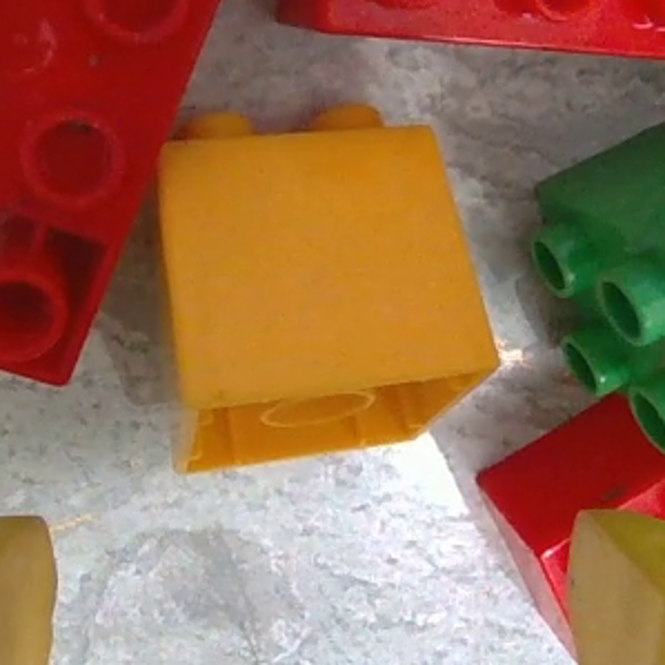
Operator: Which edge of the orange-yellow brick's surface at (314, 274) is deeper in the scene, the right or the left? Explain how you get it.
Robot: Normal (right, down, forward): x=0.19, y=-0.30, z=-0.93
Result: Right.
